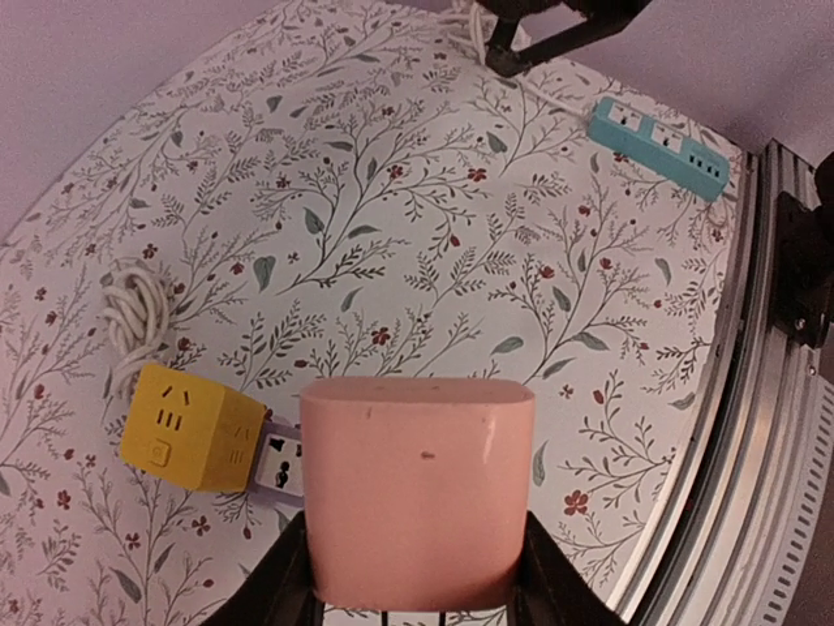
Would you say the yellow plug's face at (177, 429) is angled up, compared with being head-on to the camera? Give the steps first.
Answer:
Normal (right, down, forward): [-0.04, -0.37, -0.93]
Result: yep
